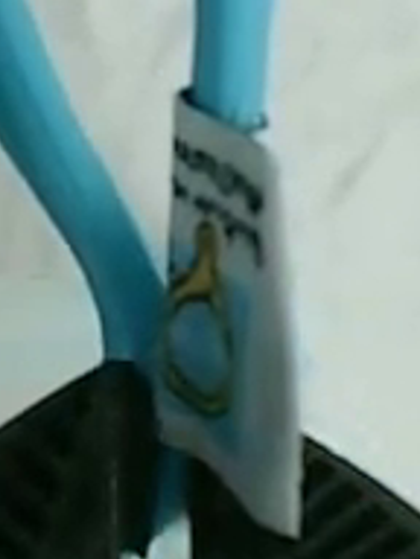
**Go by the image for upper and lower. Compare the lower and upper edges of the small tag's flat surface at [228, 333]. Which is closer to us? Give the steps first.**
Normal (right, down, forward): [-0.83, 0.28, -0.48]
Result: upper

